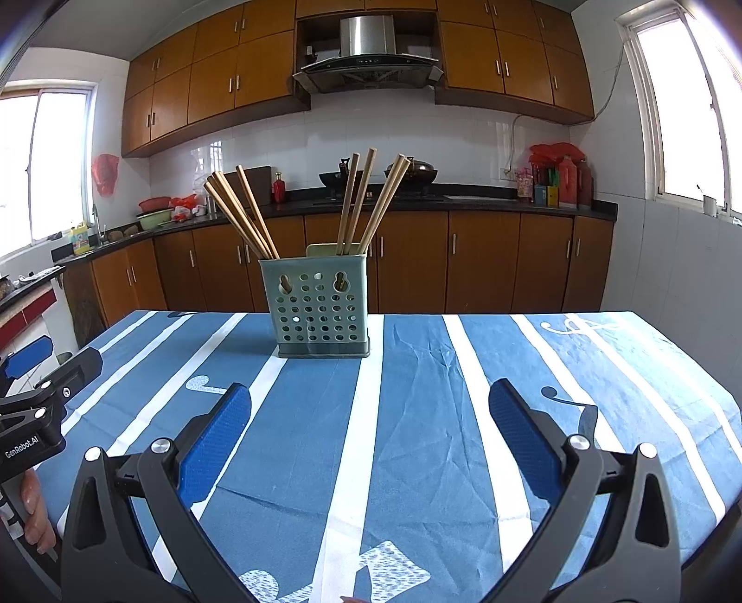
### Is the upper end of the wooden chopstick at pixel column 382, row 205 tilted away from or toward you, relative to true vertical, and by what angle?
Toward me by 11°.

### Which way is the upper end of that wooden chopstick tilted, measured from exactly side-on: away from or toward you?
Toward me.

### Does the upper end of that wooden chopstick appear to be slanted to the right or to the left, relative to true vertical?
To the right.

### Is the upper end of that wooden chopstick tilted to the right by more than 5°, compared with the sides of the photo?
Yes.

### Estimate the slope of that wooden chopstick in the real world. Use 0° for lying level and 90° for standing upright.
63°.

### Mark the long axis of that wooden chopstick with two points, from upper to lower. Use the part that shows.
column 404, row 156 and column 359, row 254

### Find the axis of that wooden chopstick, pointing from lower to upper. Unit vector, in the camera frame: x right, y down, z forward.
[0.39, -0.76, -0.52]

